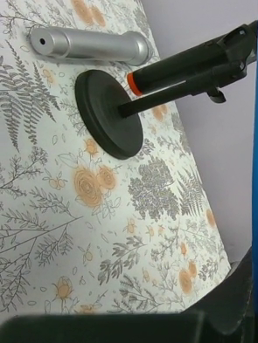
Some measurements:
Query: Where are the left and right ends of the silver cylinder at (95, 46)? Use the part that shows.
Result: (31, 40) and (151, 51)
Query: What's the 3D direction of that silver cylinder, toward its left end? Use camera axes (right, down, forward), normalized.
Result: x=-0.47, y=0.29, z=-0.84
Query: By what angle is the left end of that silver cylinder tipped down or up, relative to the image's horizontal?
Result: up by 5 deg
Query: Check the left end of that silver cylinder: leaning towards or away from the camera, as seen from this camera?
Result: towards
